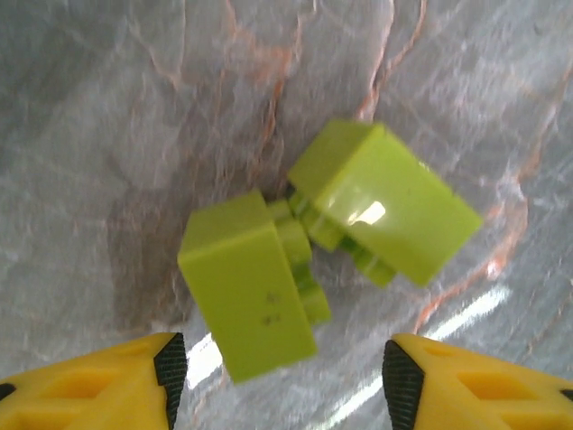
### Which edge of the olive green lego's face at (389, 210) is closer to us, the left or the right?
the left edge

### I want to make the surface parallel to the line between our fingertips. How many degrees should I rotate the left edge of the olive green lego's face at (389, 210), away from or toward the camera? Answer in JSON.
{"turn": "away", "degrees": 10}

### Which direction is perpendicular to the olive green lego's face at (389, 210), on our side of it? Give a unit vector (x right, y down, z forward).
(0.17, 0.27, -0.95)

